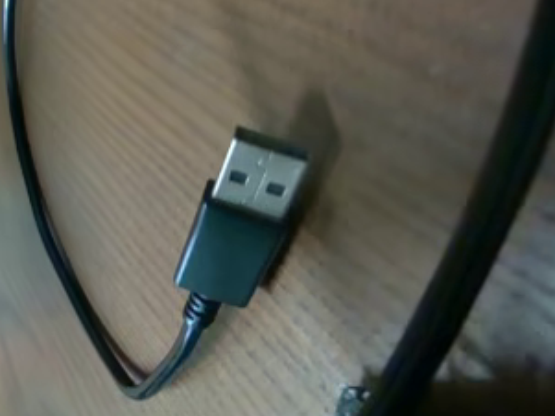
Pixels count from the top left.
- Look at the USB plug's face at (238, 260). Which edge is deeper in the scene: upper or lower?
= Lower.
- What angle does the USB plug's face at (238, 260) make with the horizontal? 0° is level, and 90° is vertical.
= 51 degrees.
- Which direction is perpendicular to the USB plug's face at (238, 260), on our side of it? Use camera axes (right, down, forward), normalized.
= x=0.02, y=0.48, z=-0.88
